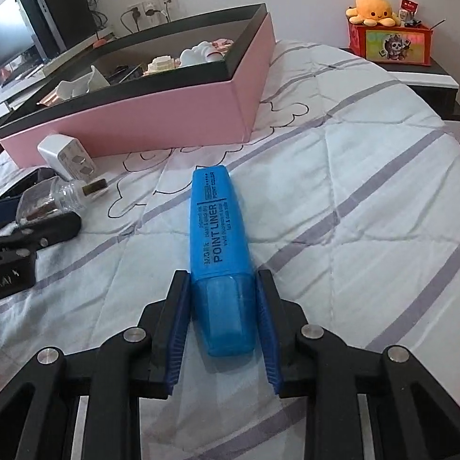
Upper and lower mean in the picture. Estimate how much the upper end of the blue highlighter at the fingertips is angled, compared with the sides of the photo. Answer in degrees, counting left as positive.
7
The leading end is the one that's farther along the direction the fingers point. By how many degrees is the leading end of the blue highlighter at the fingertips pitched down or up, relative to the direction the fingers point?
29 degrees up.
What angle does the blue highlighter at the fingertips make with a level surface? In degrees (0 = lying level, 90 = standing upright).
0 degrees.
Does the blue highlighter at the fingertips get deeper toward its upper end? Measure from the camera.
Yes.
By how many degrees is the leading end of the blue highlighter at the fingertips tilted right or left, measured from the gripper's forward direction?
6 degrees left.
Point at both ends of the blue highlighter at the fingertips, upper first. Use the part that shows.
(209, 166) and (231, 355)
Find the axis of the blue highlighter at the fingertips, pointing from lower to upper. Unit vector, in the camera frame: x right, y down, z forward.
x=-0.12, y=-0.75, z=0.66
